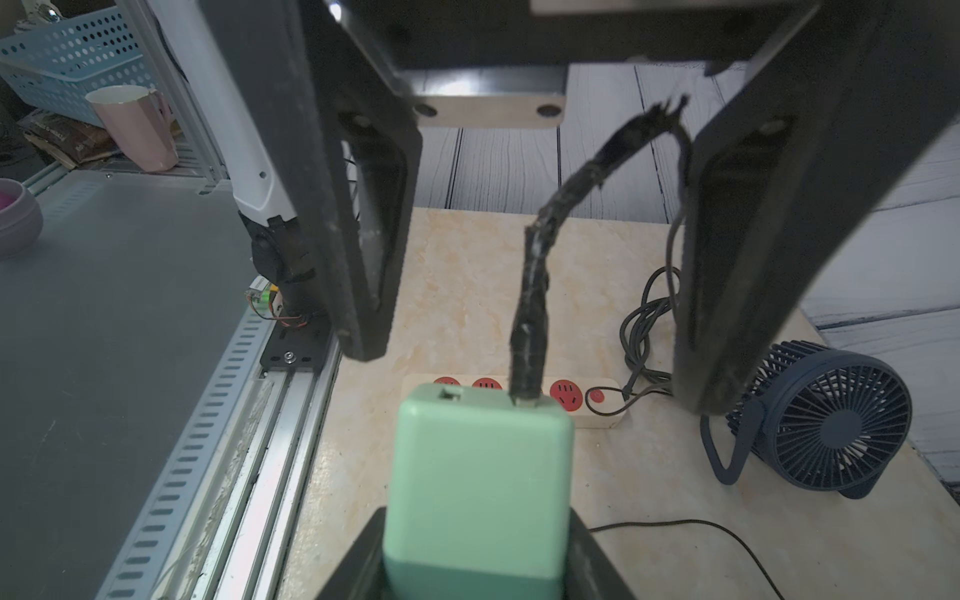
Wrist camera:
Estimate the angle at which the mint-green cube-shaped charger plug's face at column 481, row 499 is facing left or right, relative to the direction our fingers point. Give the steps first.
Normal (right, down, forward): x=0.00, y=-0.09, z=-1.00
Fingers: x=0.00, y=-0.40, z=0.92
Result: 0 degrees
